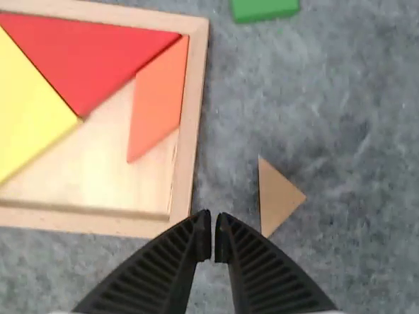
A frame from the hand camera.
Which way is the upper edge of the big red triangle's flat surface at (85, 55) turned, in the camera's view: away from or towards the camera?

away from the camera

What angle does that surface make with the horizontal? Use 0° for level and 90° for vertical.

1 degree

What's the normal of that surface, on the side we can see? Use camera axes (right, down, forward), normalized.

[-0.03, -0.07, -1.00]

